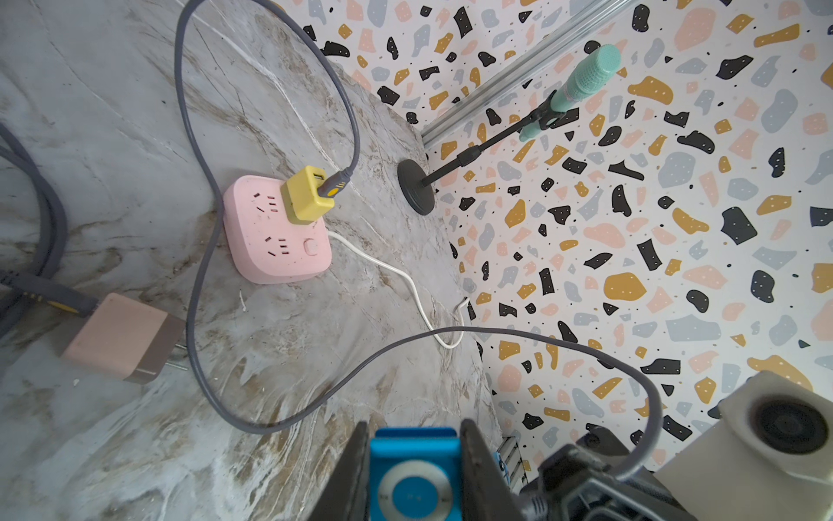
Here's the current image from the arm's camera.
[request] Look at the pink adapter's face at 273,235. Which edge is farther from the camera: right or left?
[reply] right
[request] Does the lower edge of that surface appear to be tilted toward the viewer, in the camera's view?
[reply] yes
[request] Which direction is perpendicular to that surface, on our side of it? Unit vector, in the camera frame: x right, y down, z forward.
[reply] x=0.80, y=-0.33, z=-0.50
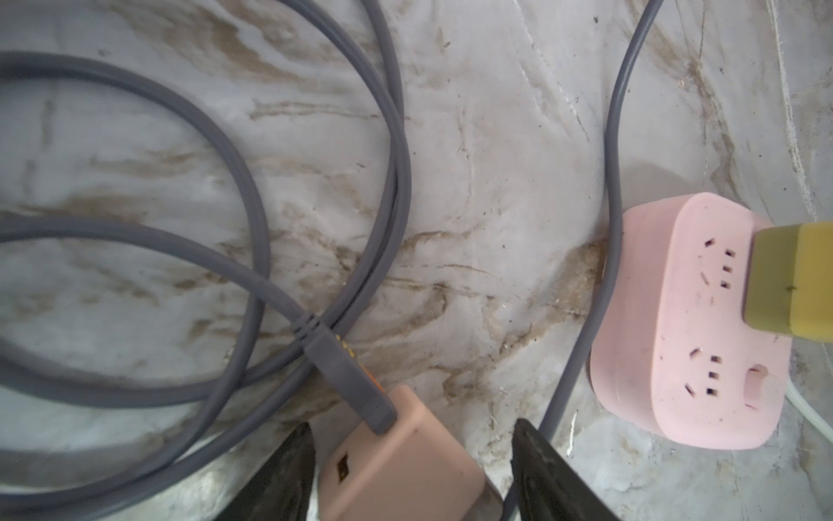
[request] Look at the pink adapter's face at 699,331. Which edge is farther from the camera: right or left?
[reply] right
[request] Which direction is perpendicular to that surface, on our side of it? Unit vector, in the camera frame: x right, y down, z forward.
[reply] x=0.33, y=-0.04, z=-0.94
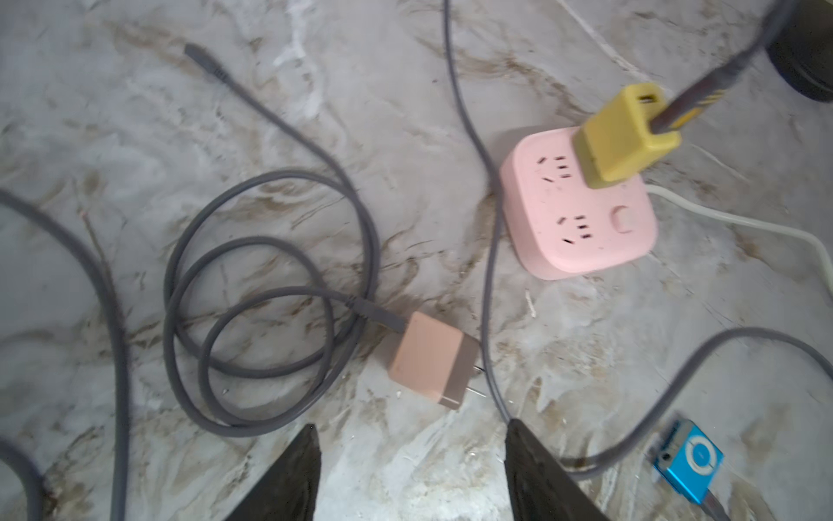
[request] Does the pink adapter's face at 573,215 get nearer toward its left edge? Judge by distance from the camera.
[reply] yes
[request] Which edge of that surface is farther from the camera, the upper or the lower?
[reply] upper
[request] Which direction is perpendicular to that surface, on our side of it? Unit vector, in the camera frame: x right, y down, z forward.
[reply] x=0.16, y=-0.26, z=-0.95
